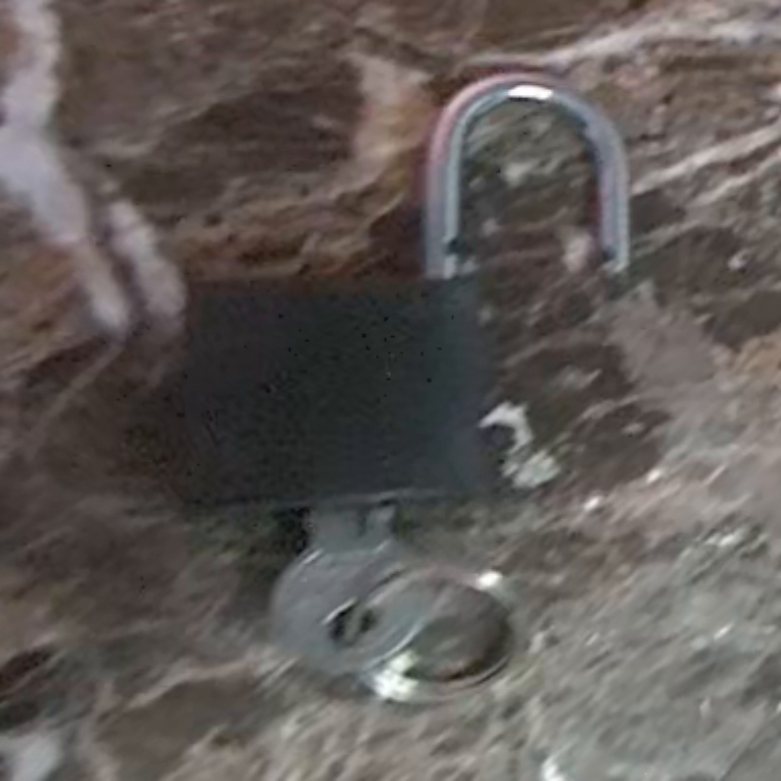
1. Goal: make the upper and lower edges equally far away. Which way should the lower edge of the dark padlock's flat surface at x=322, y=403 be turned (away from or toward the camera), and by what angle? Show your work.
Normal (right, down, forward): [0.02, -0.13, -0.99]
Result: turn it 7 degrees away from the camera
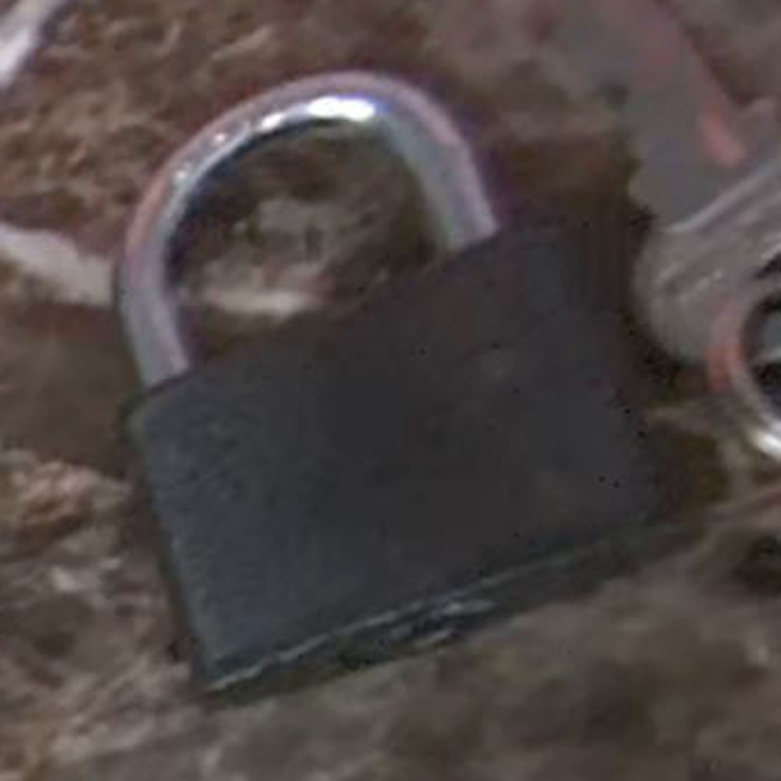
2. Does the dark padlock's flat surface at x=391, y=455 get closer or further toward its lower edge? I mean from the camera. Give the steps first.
Normal (right, down, forward): [0.02, -0.37, -0.93]
Result: closer
